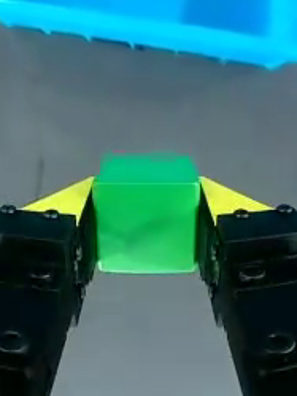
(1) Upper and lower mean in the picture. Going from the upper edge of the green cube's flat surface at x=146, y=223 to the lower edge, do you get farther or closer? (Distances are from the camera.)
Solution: Farther.
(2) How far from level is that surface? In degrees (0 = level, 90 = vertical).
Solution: 11°.
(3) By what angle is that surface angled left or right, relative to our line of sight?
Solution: 1° left.
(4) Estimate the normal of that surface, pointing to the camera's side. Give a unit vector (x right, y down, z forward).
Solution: [-0.01, 0.40, -0.92]
